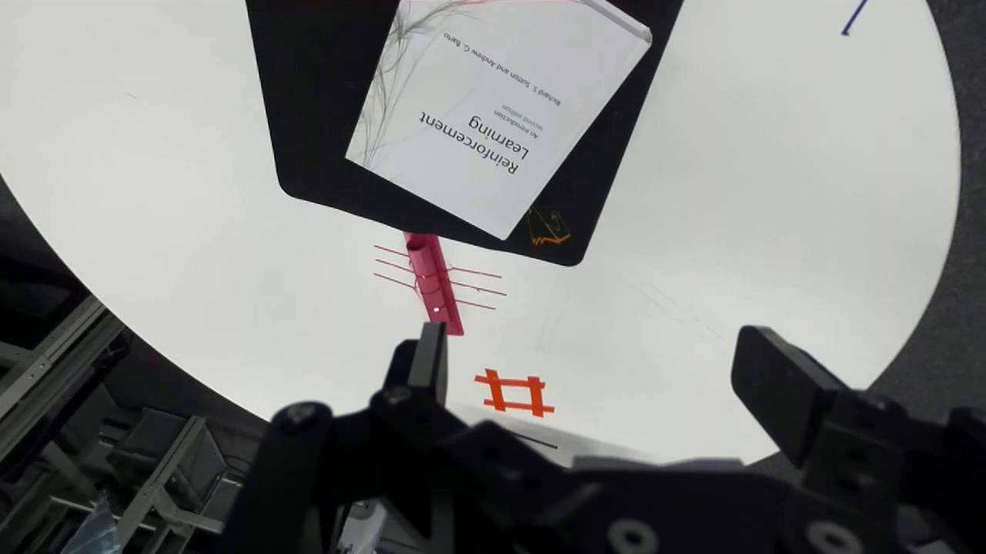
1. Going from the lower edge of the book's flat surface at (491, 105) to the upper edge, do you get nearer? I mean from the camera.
Yes.
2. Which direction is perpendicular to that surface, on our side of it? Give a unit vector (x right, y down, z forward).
(-0.19, 0.69, -0.70)
